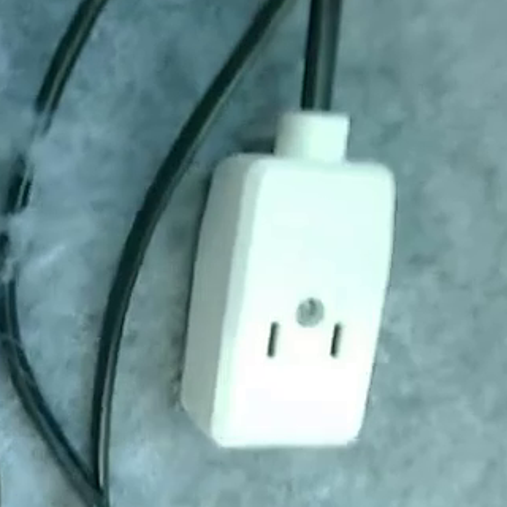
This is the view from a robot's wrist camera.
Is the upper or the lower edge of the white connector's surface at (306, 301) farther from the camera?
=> The lower edge
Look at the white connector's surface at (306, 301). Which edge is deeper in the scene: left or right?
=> The right edge
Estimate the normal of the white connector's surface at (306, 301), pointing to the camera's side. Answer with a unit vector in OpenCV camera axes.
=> [0.41, 0.14, -0.90]
